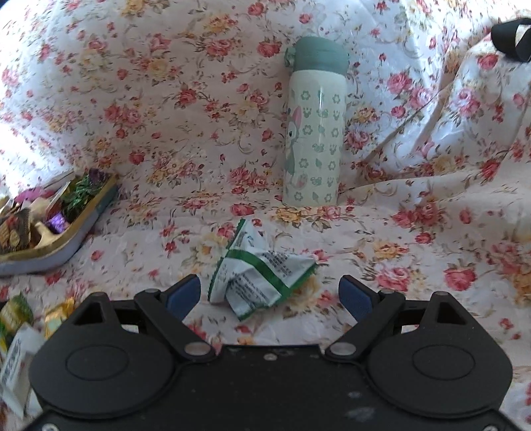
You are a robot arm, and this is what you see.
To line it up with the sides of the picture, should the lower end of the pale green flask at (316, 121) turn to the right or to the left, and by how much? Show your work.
Ends: lower (310, 209); upper (318, 36)
Result: turn it 2 deg right
